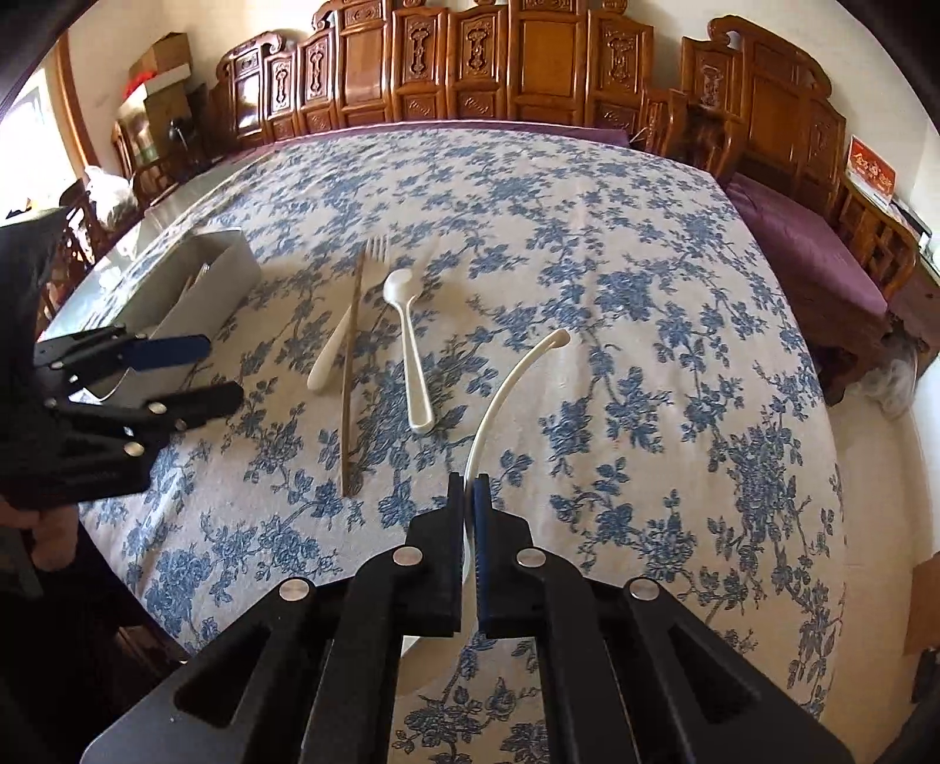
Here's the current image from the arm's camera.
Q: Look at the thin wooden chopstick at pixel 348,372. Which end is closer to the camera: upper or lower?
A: lower
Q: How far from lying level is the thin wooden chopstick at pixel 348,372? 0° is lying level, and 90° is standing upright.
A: 2°
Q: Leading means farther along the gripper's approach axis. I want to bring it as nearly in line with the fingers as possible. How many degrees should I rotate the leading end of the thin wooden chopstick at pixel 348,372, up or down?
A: turn it down by 43°
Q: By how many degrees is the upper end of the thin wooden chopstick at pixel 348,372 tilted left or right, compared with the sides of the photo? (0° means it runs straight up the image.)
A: right by 4°
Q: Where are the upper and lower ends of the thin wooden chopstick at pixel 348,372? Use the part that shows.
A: 362,249 and 343,496
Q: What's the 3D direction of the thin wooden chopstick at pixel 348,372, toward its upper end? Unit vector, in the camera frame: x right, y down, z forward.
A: (-0.13, -0.82, 0.56)
